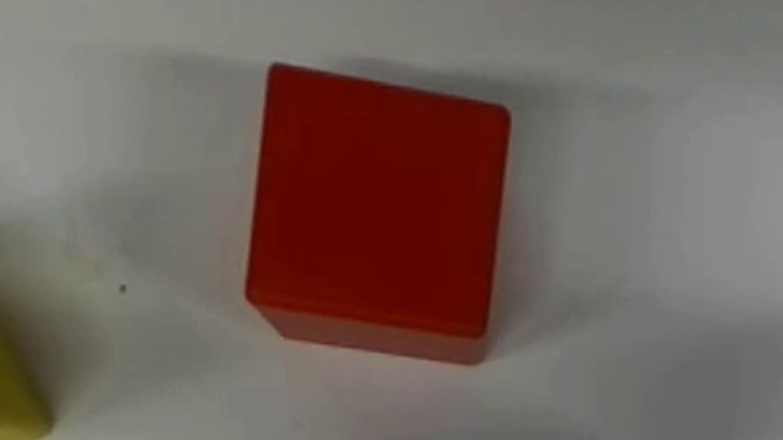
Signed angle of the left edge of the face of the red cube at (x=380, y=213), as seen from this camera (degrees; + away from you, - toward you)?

3

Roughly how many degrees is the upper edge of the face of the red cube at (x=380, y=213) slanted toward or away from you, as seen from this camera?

Away from me by 12°

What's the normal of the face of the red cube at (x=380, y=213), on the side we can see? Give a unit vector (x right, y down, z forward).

(-0.04, -0.21, -0.98)

